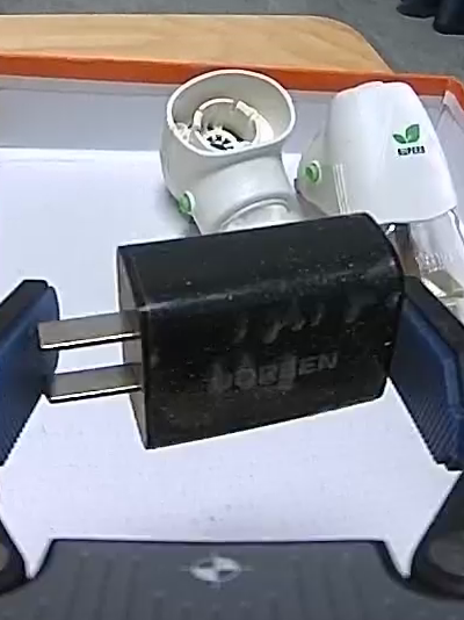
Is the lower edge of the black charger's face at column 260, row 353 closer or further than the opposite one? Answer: further
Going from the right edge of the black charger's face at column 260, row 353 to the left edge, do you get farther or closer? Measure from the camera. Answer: closer
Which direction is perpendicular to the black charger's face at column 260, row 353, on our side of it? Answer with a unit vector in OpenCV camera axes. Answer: [0.25, 0.54, -0.80]
